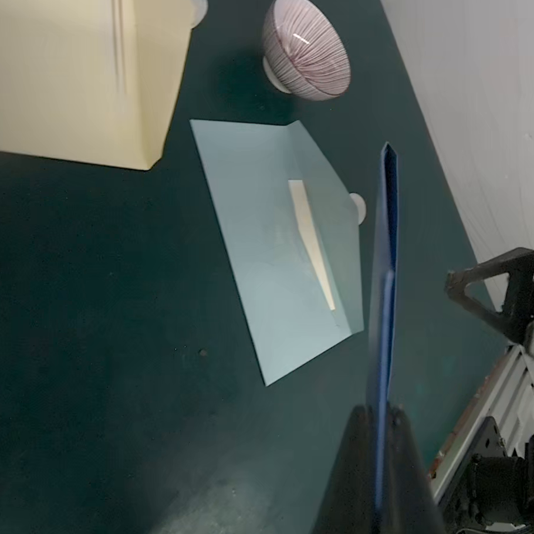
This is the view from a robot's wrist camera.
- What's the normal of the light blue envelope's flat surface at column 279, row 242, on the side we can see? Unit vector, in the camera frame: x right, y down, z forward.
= x=0.50, y=-0.18, z=-0.85
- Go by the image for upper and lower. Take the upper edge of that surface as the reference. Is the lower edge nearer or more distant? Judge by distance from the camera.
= nearer
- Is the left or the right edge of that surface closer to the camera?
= left
